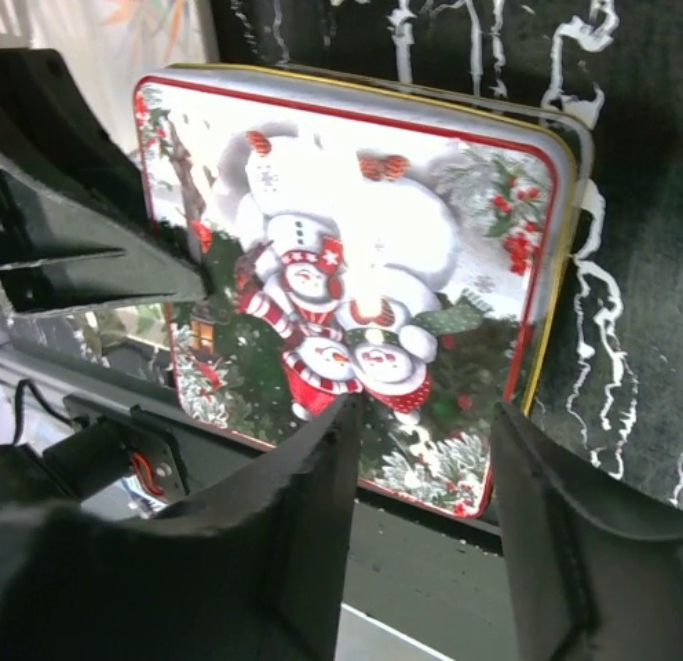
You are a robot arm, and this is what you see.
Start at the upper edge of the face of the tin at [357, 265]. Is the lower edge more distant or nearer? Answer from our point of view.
more distant
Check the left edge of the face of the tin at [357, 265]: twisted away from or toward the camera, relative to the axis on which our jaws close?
away
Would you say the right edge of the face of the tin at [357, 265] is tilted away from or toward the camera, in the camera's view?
toward
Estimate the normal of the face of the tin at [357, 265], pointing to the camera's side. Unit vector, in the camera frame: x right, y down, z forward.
(-0.52, 0.42, -0.74)
